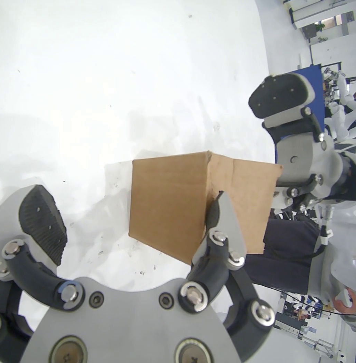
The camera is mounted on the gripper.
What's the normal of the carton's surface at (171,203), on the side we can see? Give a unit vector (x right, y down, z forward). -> (-0.59, -0.02, -0.81)
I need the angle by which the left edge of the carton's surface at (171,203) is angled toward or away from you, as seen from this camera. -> Away by 38 degrees.
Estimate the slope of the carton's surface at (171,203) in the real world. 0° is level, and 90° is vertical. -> 90 degrees.
